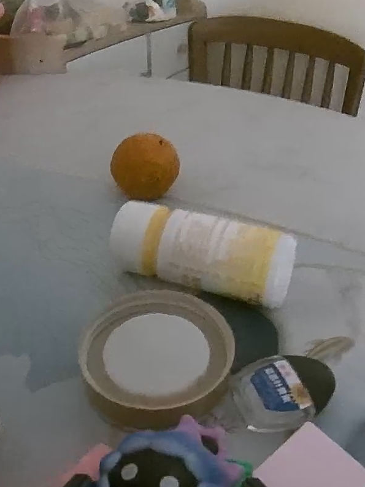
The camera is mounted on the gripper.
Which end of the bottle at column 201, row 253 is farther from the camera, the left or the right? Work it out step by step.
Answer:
Ends: left column 109, row 234; right column 292, row 275
Axis, right to left (right, down, forward): x=-0.93, y=-0.20, z=0.31
Result: left
